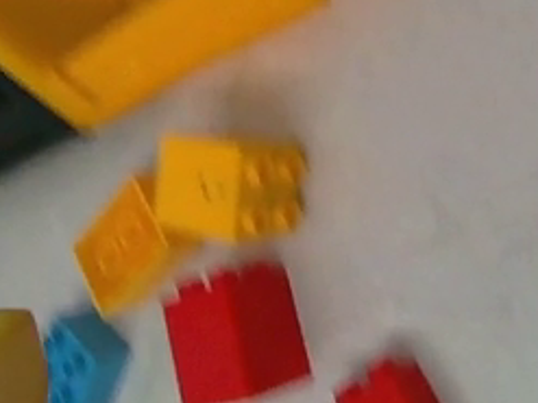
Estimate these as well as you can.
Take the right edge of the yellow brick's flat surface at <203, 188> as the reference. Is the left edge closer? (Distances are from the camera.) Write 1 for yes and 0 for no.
0
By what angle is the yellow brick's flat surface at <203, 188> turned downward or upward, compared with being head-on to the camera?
4 deg down
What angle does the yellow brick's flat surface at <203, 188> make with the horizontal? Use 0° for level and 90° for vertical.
1 deg
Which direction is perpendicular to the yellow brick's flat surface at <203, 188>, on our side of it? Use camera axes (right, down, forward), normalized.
(-0.64, 0.07, -0.76)
